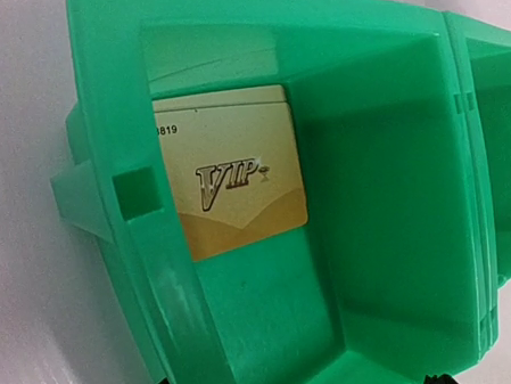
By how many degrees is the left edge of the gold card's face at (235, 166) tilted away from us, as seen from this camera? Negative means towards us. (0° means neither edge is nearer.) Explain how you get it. Normal (right, down, forward): [0.60, 0.01, -0.80]
Result: -34
